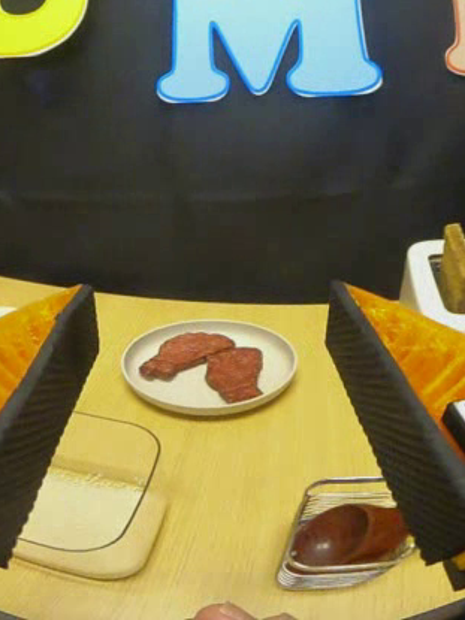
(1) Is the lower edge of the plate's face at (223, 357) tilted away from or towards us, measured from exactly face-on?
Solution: Towards.
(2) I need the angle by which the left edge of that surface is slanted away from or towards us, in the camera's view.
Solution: Away by 2°.
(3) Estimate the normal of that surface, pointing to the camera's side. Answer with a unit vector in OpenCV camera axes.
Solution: (-0.02, -0.84, -0.54)
